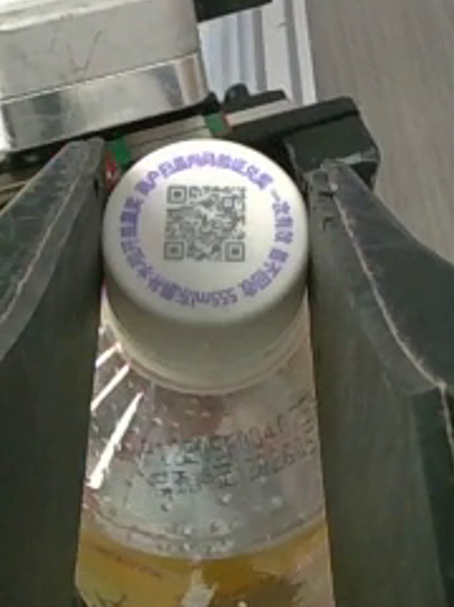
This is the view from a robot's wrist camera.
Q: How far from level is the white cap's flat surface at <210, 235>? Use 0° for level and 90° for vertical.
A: 36 degrees.
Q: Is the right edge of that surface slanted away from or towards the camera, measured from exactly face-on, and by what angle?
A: 1 degree towards the camera.
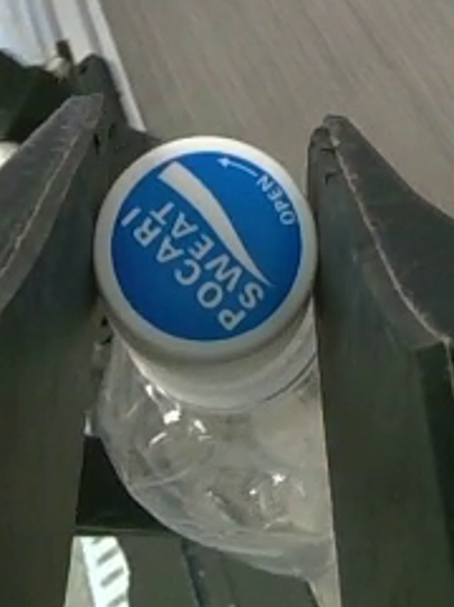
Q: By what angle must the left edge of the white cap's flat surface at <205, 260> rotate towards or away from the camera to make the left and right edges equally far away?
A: Turn it 5 degrees towards the camera.
